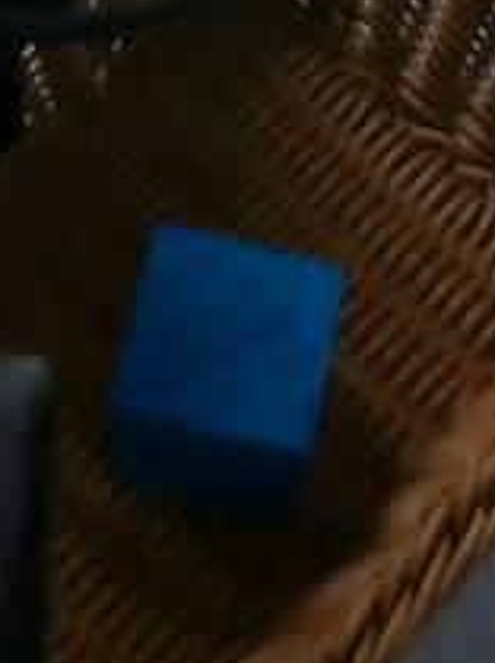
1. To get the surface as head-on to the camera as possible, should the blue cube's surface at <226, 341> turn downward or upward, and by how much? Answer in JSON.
{"turn": "down", "degrees": 22}
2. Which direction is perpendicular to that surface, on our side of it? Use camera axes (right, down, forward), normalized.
[0.09, -0.38, -0.92]
